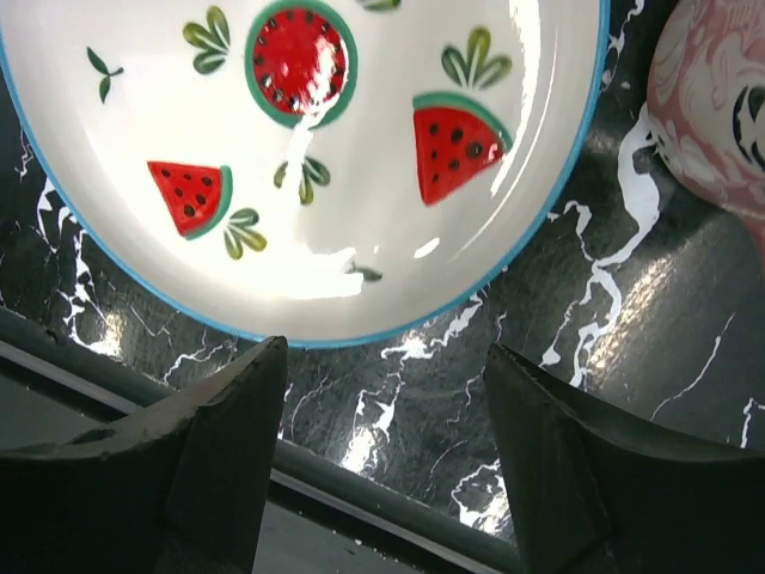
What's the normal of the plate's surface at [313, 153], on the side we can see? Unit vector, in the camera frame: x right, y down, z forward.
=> (-0.18, 0.32, -0.93)
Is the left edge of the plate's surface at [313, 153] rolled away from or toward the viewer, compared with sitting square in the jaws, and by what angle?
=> Away by 10 degrees.
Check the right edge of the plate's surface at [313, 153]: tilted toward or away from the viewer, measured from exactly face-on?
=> Toward.
